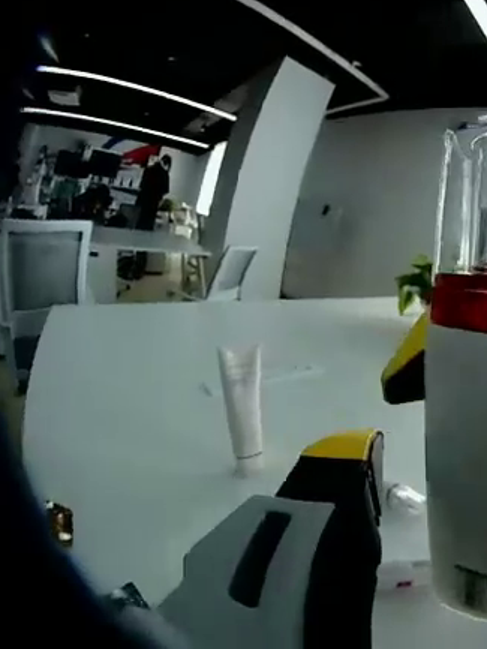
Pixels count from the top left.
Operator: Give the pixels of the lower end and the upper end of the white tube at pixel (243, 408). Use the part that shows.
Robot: (252, 472) and (240, 344)
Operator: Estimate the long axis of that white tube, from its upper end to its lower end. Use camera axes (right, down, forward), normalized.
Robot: x=-0.07, y=0.96, z=0.29
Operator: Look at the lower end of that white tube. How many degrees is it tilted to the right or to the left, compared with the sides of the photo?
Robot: 5° to the right
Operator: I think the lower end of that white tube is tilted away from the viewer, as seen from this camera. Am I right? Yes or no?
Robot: yes
